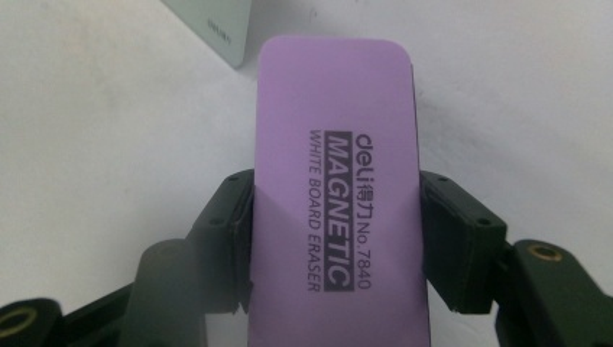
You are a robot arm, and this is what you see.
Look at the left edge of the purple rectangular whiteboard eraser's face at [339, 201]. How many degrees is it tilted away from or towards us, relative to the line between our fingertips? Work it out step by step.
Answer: Normal (right, down, forward): [0.01, -0.16, -0.99]
Line between the fingertips: [1.00, 0.01, 0.01]
Result: 0 degrees
